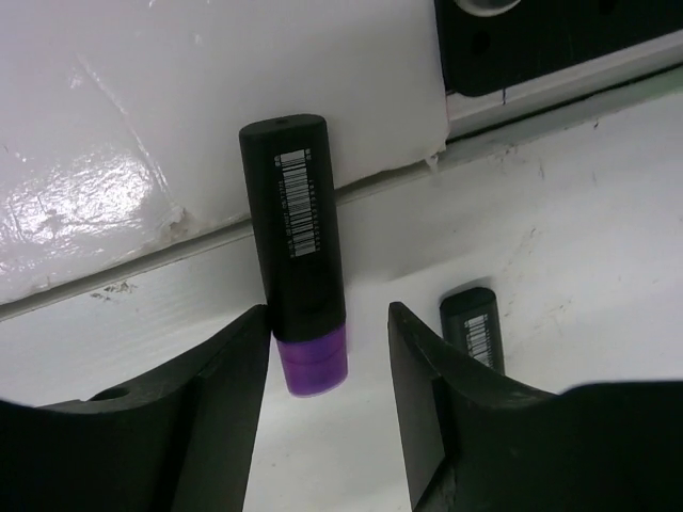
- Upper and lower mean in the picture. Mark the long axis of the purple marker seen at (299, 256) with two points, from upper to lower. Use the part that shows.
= (283, 116) and (315, 394)
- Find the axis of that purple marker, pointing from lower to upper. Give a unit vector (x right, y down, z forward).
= x=-0.06, y=-0.91, z=-0.41
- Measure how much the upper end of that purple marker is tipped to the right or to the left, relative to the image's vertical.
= 7° left
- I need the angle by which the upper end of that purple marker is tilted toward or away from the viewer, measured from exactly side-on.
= 27° toward
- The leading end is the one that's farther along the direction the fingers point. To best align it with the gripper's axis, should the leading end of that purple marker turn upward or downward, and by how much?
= turn it 65° down
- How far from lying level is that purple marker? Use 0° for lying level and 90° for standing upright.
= 9°
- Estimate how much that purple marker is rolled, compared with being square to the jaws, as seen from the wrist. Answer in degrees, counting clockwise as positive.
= -3
